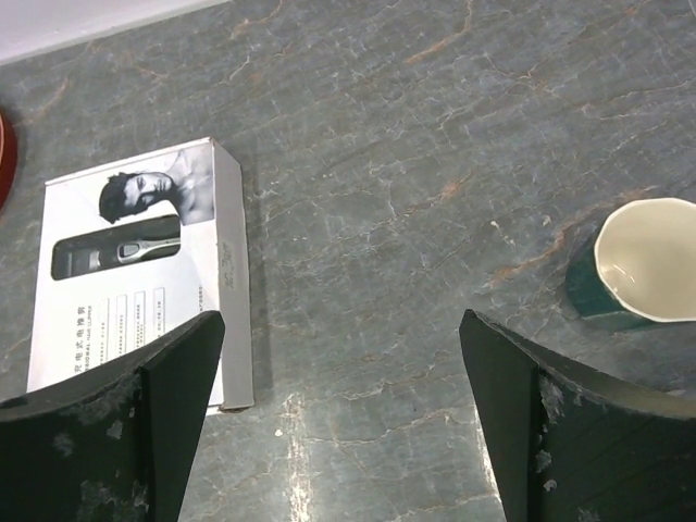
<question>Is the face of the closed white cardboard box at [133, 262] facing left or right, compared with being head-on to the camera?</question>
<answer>Left</answer>
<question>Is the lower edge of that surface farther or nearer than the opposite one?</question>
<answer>Nearer</answer>
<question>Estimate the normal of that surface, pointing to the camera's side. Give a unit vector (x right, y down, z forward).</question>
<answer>x=-0.21, y=-0.27, z=-0.94</answer>
